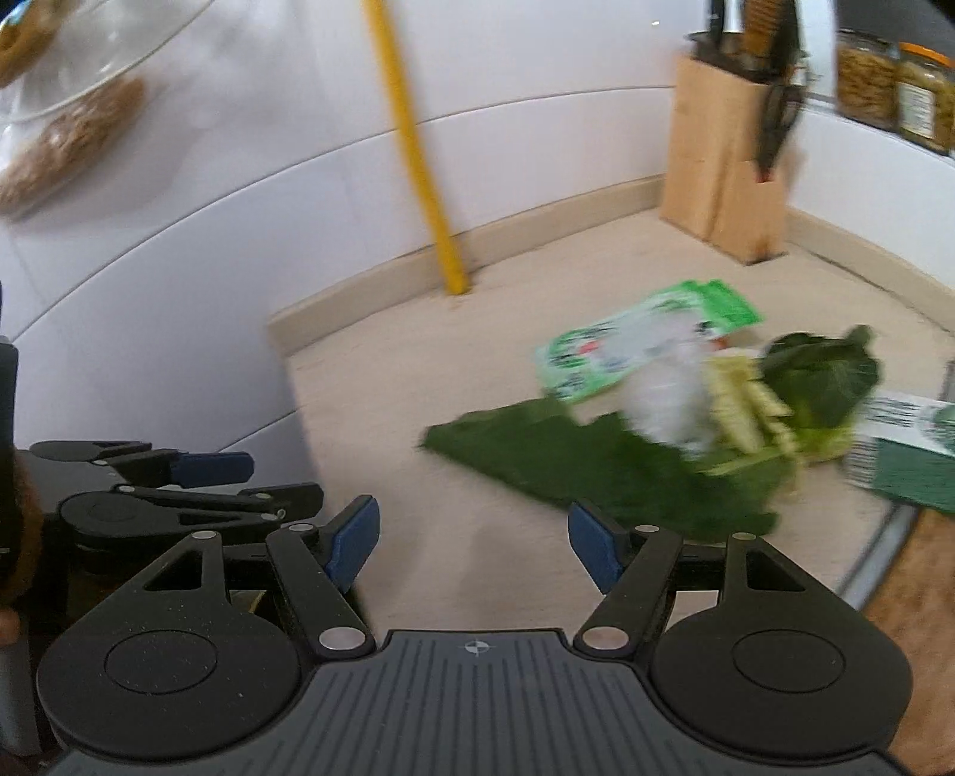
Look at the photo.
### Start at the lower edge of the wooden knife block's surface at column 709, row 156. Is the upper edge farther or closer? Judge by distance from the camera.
Closer

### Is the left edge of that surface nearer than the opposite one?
No

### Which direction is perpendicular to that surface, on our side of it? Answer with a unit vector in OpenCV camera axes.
(-0.93, 0.35, -0.13)

